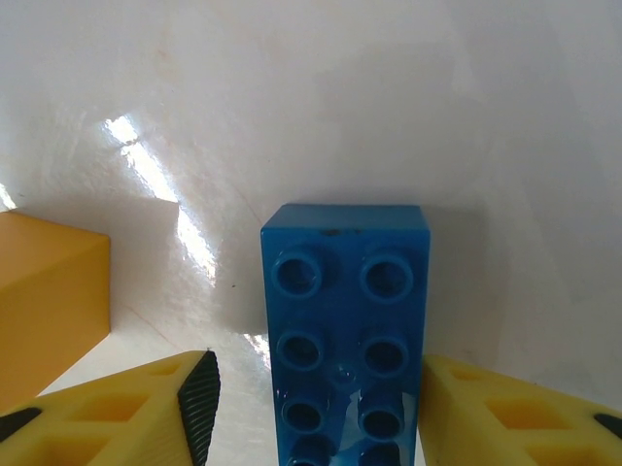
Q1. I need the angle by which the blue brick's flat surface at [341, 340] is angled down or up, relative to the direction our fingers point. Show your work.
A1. Normal (right, down, forward): [-0.12, 0.30, -0.95]
Fingers: [0.01, -0.45, 0.89]
Result: Up by 9°

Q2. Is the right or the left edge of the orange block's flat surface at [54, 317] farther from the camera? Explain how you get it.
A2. Normal (right, down, forward): [0.97, 0.21, -0.09]
Result: Right

